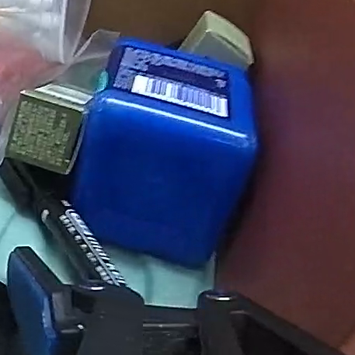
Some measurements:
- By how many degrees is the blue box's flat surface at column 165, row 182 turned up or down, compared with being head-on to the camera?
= Down by 31°
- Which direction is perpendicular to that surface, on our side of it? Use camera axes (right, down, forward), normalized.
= [-0.04, 0.51, -0.86]
